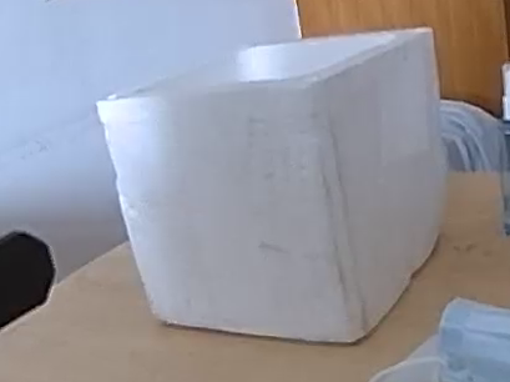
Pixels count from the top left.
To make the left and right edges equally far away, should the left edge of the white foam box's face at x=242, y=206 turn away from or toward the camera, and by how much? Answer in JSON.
{"turn": "toward", "degrees": 36}
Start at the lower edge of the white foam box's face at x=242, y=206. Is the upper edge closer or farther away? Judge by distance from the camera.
closer
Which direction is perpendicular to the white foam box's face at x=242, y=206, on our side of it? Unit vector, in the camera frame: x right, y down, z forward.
(-0.54, 0.35, -0.77)
